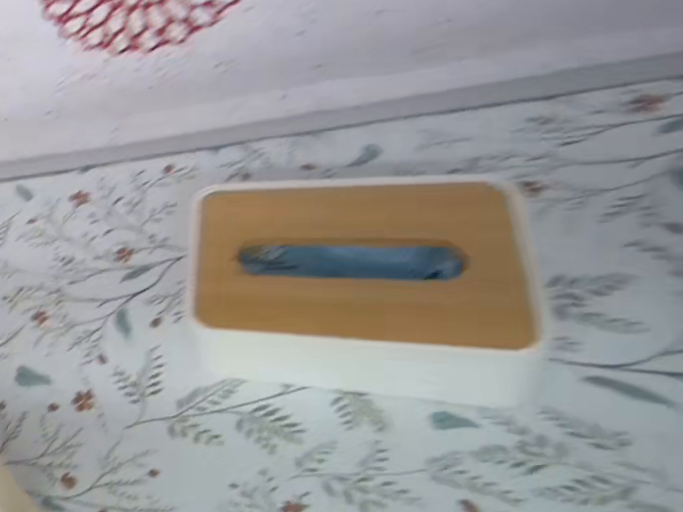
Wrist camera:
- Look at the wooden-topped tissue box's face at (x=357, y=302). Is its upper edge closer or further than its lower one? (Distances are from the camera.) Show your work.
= Normal (right, down, forward): x=0.01, y=-0.58, z=-0.81
Result: further
